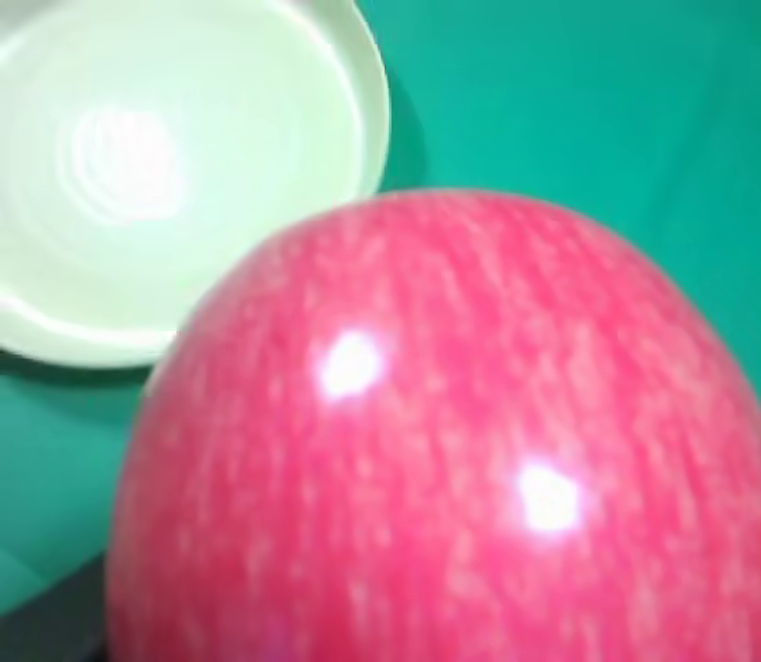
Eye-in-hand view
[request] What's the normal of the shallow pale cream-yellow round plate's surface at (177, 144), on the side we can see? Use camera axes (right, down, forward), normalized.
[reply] [-0.04, -0.30, -0.95]
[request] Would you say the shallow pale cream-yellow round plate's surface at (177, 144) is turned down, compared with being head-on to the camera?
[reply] No.
